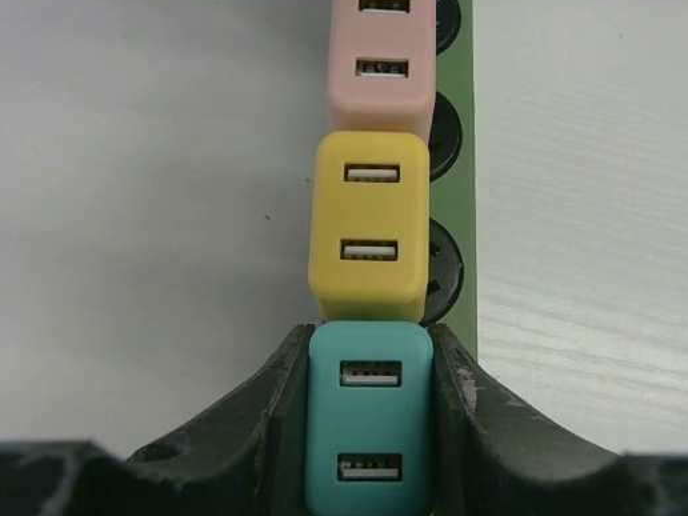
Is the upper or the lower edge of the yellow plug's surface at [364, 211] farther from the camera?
the upper edge

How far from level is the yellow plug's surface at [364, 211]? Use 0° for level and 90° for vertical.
2 degrees

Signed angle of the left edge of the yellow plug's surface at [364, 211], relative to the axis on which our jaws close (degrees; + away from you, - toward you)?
0

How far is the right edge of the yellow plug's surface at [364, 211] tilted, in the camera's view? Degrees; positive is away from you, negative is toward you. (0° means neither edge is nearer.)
-1

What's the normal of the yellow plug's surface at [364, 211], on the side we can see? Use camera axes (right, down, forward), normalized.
[-0.05, -0.28, -0.96]

